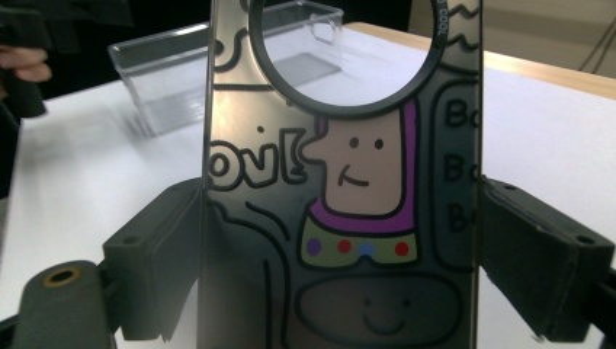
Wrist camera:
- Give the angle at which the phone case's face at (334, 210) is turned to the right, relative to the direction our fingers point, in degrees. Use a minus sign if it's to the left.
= -3
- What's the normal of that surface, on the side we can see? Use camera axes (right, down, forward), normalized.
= [-0.04, -0.01, -1.00]
